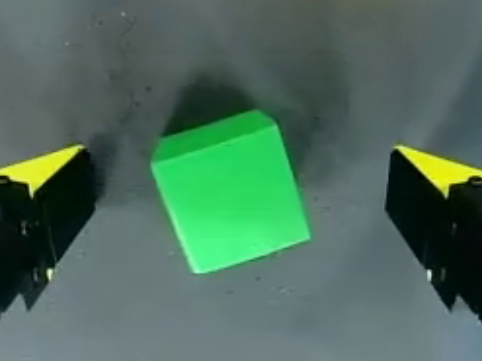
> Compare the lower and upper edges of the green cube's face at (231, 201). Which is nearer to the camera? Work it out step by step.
Normal (right, down, forward): x=0.11, y=0.32, z=-0.94
Result: Upper.
